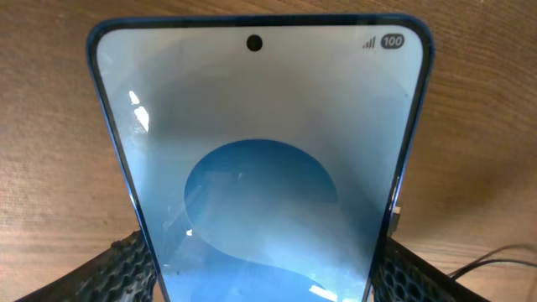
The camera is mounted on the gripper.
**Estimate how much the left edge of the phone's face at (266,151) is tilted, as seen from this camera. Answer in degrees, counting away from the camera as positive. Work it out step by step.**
Normal (right, down, forward): (-0.04, 0.46, -0.88)
Result: 3

